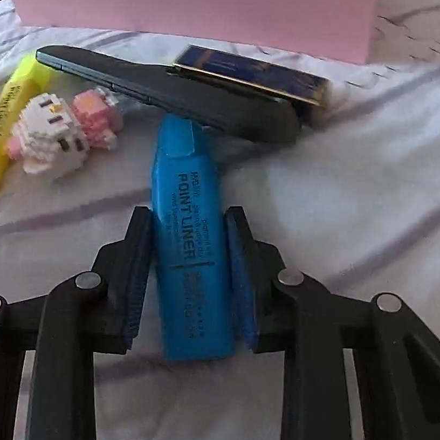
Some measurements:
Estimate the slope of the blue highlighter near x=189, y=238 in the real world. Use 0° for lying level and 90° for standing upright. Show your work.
Ends: lower x=199, y=360; upper x=178, y=114
Axis, upper to lower (right, down, forward): [0.13, 0.90, -0.41]
Up: [-0.06, -0.44, -0.90]
Result: 2 degrees
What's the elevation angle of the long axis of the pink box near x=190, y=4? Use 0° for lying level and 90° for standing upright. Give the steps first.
Ends: right x=373, y=32; left x=5, y=4
Axis, left to right (right, down, forward): [0.94, 0.29, -0.19]
Up: [-0.06, -0.44, -0.90]
Result: 1 degree
